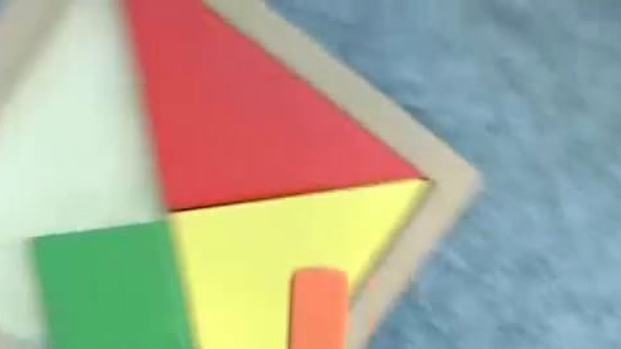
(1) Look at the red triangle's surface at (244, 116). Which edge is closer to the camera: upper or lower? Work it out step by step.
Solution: Normal (right, down, forward): x=0.04, y=-0.16, z=-0.99
Result: the lower edge
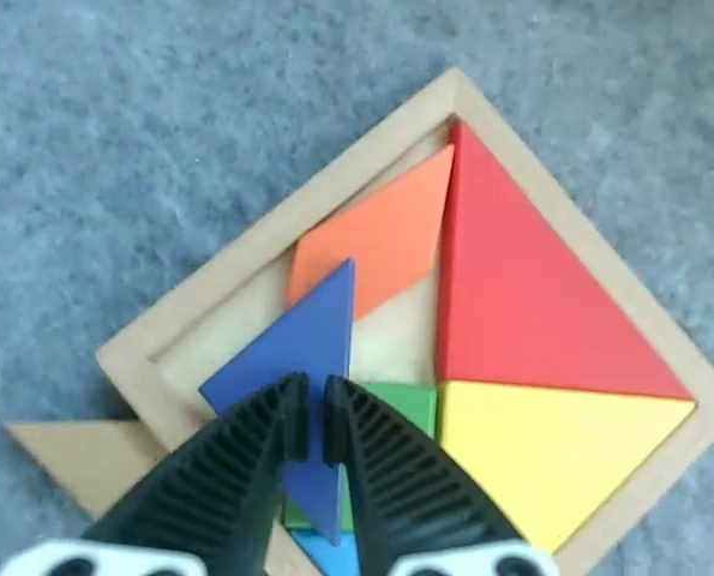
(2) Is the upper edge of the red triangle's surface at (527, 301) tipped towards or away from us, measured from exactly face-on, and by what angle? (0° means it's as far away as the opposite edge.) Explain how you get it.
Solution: Normal (right, down, forward): x=0.13, y=-0.12, z=-0.99
Result: away from us by 6 deg
